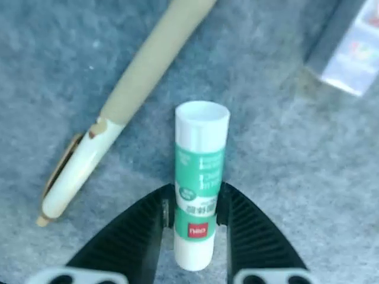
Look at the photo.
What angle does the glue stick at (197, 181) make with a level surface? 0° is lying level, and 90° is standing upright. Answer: 1°.
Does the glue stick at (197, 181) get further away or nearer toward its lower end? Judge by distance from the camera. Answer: Further away.
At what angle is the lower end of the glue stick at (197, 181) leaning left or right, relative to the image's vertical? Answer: Left by 2°.
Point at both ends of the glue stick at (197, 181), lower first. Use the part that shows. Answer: (194, 270) and (200, 101)
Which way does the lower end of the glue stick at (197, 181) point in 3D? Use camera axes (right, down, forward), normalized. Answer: x=-0.01, y=0.87, z=0.49
